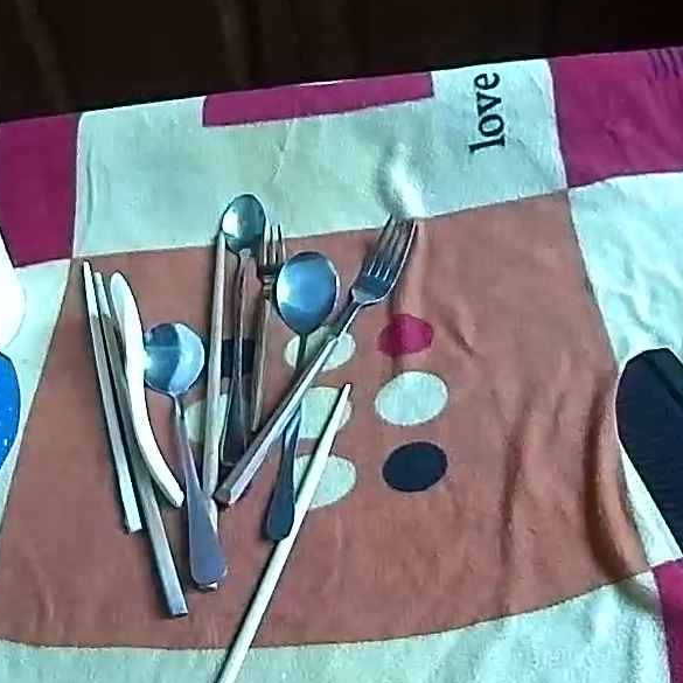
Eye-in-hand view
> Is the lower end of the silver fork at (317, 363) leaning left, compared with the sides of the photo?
yes
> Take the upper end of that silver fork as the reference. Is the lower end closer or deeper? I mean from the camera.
closer
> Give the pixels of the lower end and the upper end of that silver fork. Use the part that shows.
(220, 503) and (410, 219)
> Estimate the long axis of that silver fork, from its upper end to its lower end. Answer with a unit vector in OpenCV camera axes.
[-0.46, 0.72, -0.51]
